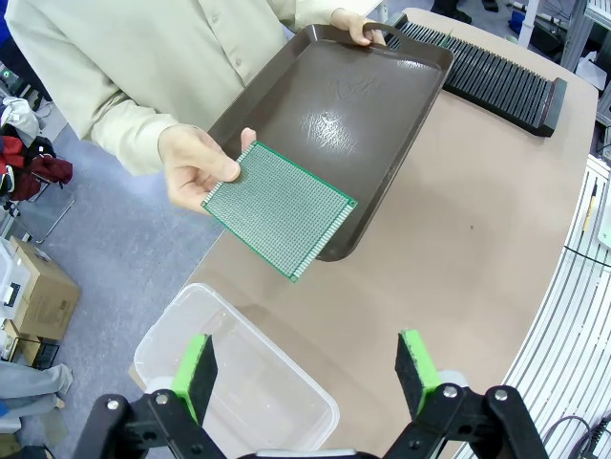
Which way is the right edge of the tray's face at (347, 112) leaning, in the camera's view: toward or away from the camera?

Toward

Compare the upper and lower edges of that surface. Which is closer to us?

Lower

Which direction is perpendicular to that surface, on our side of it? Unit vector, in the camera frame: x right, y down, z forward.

[-0.29, -0.36, -0.89]

